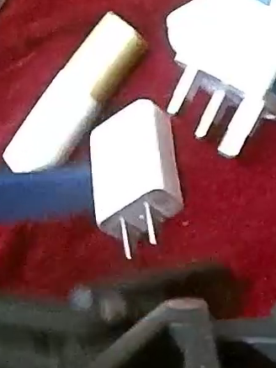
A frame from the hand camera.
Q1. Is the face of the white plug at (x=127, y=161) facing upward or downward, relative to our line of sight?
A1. up

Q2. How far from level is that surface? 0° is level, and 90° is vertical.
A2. 1 degree

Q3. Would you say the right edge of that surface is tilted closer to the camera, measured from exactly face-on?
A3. yep

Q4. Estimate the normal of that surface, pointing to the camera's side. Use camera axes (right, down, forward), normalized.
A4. x=-0.65, y=-0.43, z=-0.63

